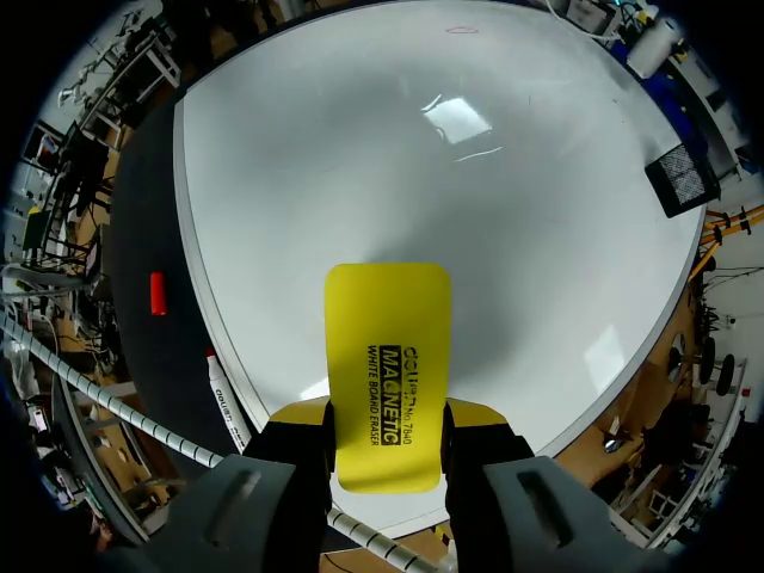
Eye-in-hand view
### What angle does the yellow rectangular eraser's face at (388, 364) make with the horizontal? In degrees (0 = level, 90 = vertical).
3°.

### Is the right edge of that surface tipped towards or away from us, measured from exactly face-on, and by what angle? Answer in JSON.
{"direction": "none", "degrees": 0}

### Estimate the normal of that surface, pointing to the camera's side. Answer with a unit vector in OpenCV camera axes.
x=-0.02, y=-0.09, z=-1.00

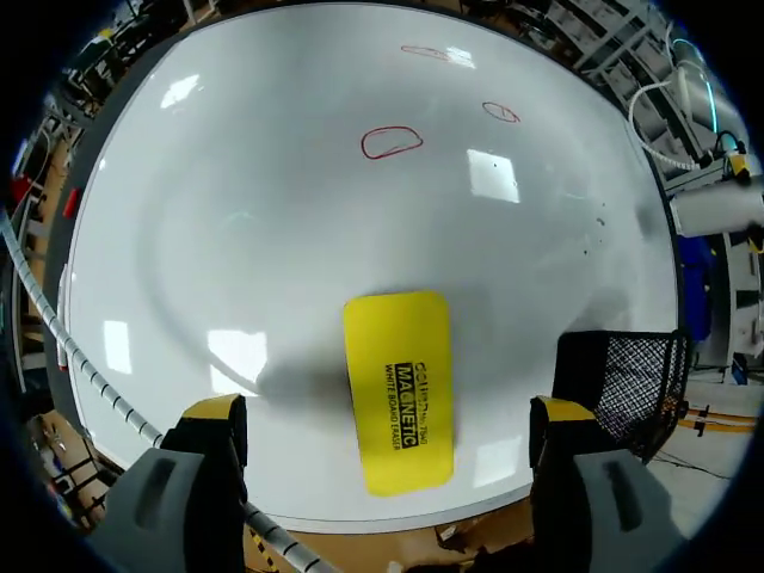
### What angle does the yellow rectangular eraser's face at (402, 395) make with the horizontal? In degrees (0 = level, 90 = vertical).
1°.

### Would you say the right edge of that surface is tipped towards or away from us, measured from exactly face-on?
Away.

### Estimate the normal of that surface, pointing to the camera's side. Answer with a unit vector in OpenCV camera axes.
x=0.11, y=-0.12, z=-0.99

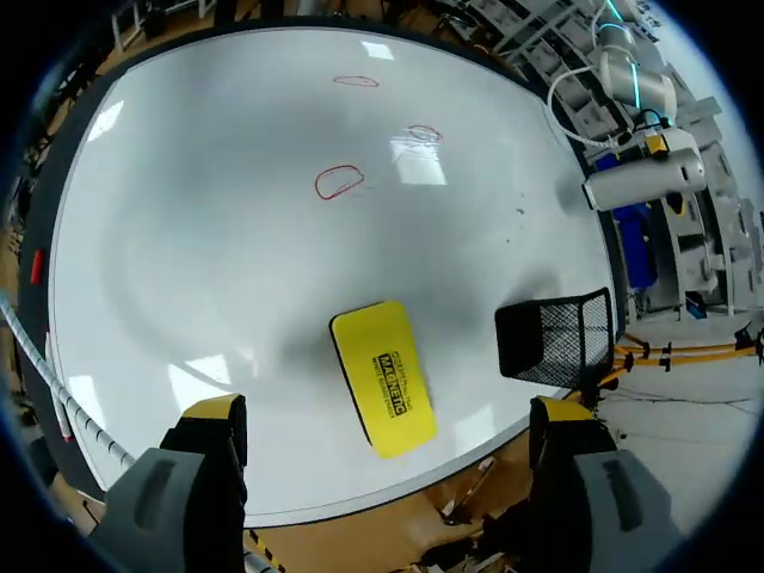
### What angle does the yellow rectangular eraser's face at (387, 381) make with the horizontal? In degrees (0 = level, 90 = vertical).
2°.

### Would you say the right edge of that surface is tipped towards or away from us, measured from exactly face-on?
Away.

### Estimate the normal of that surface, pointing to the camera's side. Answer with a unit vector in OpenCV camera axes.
x=0.29, y=-0.14, z=-0.95

